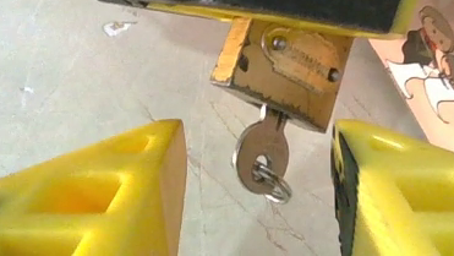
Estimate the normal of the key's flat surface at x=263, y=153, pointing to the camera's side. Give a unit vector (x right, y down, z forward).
x=0.39, y=0.32, z=-0.86
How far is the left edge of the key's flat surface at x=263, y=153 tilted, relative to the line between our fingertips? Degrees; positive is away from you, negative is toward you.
-27
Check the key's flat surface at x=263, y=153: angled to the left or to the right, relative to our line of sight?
right
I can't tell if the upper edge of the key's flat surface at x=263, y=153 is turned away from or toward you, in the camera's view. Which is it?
toward
